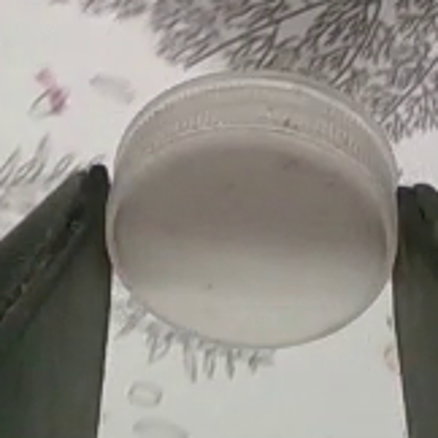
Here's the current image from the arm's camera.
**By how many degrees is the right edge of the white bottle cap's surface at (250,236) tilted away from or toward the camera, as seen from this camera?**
toward the camera by 2 deg

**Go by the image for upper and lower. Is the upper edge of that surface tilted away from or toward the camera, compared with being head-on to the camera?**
toward the camera

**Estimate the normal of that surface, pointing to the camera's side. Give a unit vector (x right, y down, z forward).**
(-0.05, 0.59, -0.80)

